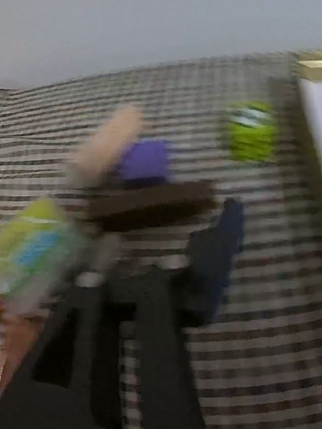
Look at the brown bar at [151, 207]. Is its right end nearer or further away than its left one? nearer
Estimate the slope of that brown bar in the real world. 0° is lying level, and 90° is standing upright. 2 degrees
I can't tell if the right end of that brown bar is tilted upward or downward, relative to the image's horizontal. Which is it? upward
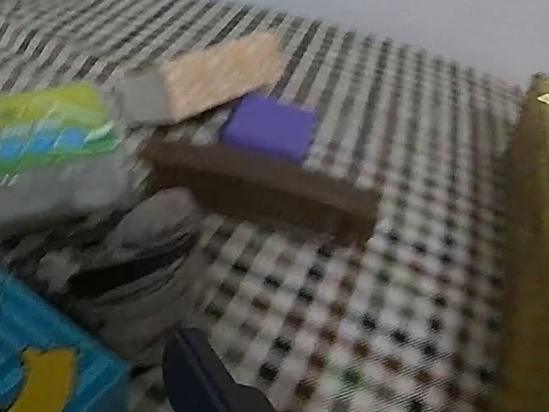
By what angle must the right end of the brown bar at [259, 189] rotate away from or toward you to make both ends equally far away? turn it 3 degrees away from me
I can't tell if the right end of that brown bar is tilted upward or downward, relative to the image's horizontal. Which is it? downward
